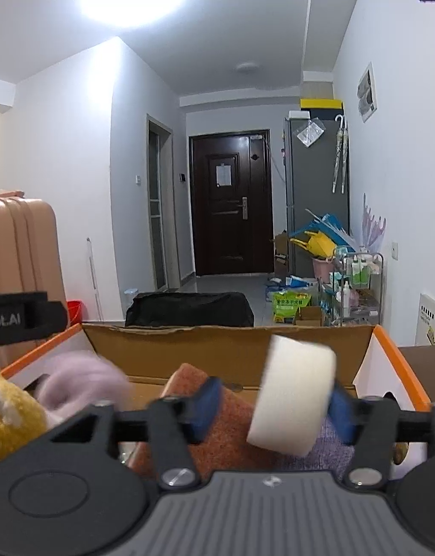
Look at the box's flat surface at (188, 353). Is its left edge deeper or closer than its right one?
Deeper
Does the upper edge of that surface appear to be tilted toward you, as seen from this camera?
Yes
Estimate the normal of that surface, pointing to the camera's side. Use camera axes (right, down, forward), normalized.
x=-0.27, y=0.16, z=-0.95
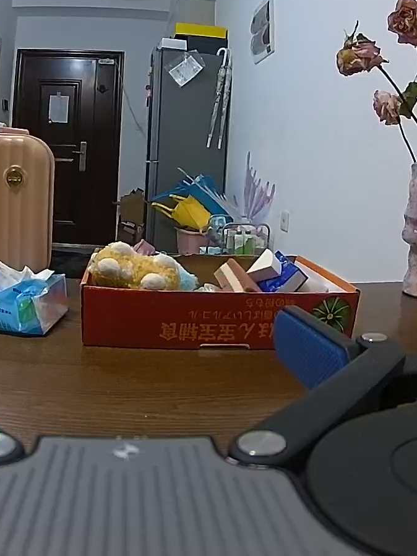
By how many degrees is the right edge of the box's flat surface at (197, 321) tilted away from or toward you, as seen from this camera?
Away from me by 8°
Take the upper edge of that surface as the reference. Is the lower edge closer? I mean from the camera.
No
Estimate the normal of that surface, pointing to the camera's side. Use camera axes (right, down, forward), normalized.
x=0.16, y=0.30, z=-0.94
